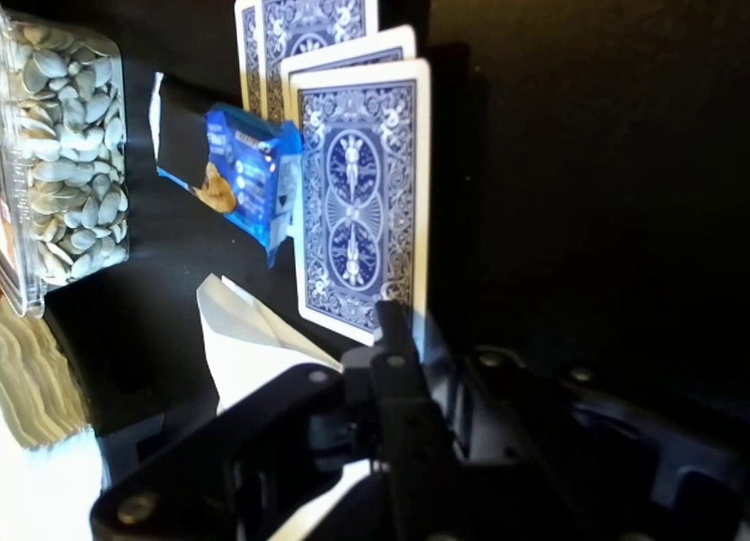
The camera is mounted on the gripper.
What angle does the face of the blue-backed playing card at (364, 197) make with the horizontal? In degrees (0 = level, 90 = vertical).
1 degree.
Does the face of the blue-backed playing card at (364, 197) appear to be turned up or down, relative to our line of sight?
Down.
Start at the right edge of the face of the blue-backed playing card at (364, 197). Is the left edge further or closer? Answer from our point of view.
Further.
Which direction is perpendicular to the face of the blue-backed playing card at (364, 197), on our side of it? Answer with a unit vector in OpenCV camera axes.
(-0.70, 0.21, -0.69)
